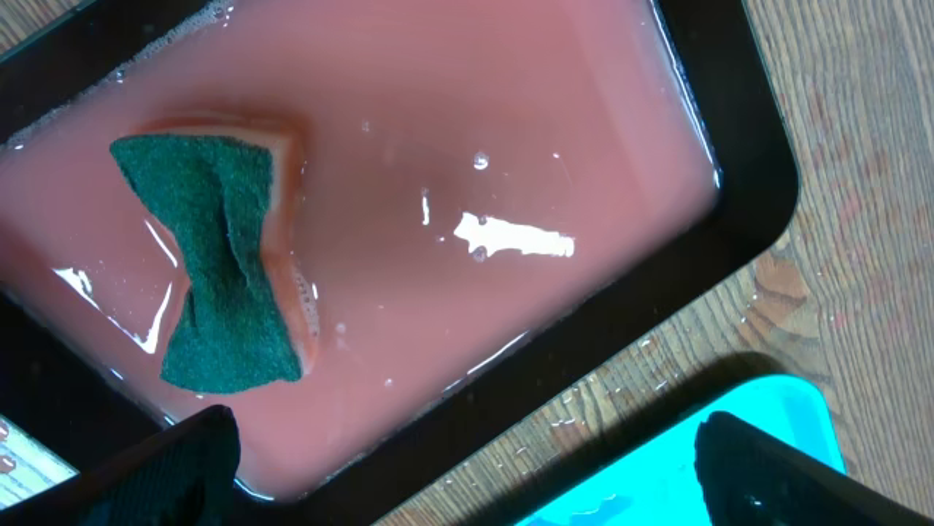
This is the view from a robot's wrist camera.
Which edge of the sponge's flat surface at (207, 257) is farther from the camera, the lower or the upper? lower
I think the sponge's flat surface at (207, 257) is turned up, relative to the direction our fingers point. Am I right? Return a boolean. true
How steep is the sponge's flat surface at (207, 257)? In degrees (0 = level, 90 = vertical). 13°
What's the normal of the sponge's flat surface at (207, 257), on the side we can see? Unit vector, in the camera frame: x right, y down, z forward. (0.00, 0.29, -0.96)
